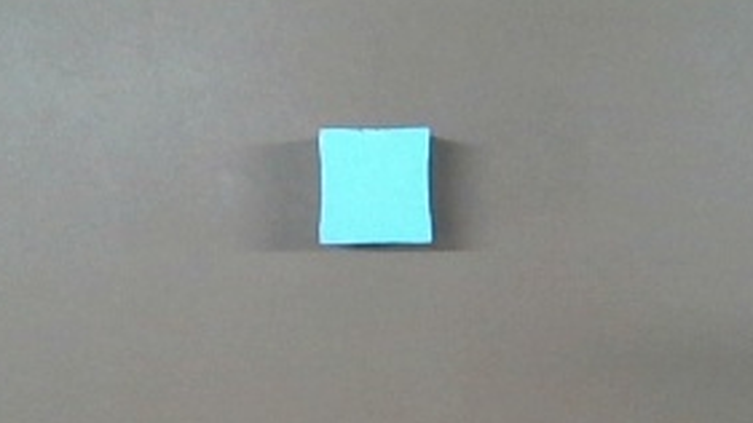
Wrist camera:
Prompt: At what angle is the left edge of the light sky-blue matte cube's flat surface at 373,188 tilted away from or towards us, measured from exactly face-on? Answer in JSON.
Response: {"direction": "away", "degrees": 1}

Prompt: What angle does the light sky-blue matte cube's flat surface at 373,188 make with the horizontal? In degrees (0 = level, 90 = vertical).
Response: 1 deg

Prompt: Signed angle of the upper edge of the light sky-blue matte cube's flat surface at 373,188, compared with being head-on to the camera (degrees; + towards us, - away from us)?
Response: -2

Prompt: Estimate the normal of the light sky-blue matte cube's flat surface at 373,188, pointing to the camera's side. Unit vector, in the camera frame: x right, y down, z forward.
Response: (-0.01, -0.01, -1.00)

